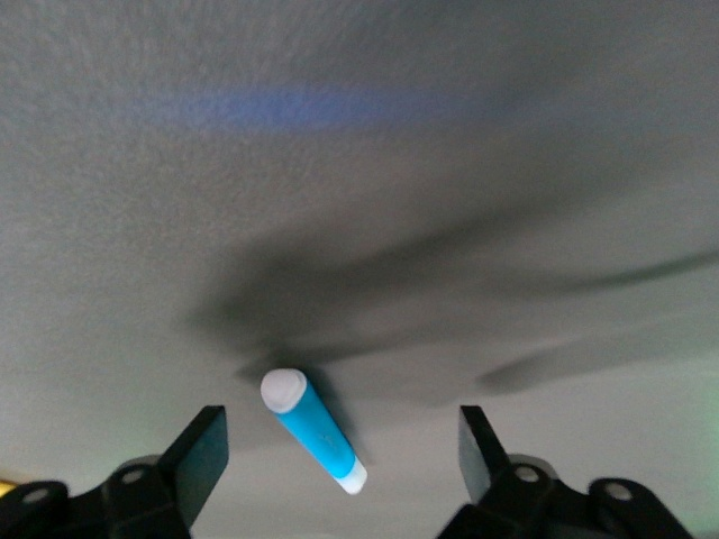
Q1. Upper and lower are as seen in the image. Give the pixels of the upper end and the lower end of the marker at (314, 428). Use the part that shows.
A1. (271, 370) and (360, 490)

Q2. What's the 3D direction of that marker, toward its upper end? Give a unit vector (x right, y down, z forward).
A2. (-0.17, -0.62, -0.77)

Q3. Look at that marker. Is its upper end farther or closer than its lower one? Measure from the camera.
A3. Closer

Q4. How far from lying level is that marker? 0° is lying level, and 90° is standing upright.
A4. 0 deg

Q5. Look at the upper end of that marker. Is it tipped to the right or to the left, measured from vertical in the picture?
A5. Left

